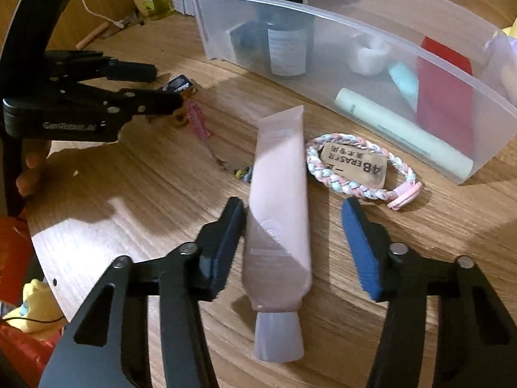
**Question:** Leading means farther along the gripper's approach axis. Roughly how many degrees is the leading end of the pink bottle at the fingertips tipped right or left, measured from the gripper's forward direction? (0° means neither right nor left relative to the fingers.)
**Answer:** 0 degrees

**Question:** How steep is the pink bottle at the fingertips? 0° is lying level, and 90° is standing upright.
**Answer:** 3 degrees

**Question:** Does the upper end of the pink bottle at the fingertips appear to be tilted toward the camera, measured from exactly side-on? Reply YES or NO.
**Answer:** NO

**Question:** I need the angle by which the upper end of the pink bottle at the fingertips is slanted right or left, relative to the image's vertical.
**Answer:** right by 2 degrees

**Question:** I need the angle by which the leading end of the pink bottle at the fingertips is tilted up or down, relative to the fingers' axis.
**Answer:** up by 36 degrees

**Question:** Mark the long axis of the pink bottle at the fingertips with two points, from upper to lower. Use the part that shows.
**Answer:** (281,104) and (273,361)

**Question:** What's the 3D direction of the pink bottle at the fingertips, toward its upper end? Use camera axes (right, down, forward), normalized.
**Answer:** (0.08, -0.89, 0.46)

